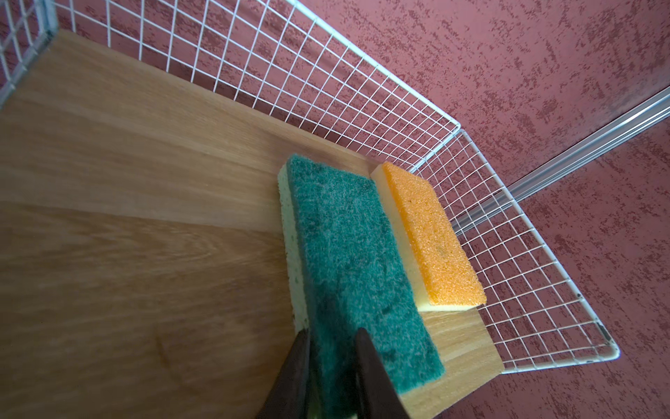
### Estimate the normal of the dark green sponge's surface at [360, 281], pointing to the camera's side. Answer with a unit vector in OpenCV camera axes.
x=0.51, y=-0.55, z=-0.66

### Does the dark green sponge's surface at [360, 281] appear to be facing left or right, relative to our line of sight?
Right.

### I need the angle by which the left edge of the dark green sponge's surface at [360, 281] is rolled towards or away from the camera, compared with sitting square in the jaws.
Towards by 30 degrees.

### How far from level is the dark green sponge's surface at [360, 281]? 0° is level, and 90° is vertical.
5 degrees.

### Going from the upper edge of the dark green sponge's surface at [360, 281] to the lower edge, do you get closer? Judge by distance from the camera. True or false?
True.

